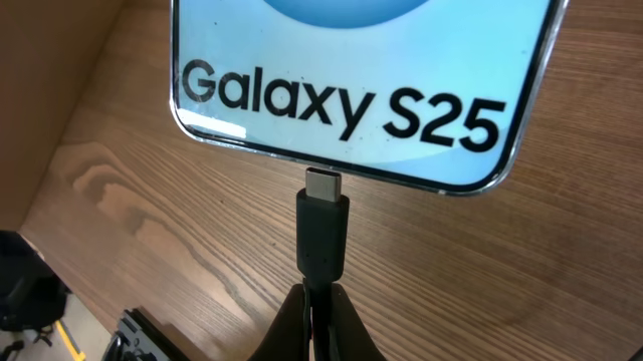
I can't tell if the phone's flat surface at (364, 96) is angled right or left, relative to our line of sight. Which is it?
Left.
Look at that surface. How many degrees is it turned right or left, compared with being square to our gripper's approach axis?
Left by 18 degrees.
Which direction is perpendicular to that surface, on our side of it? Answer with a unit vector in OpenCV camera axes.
(-0.30, 0.21, -0.93)
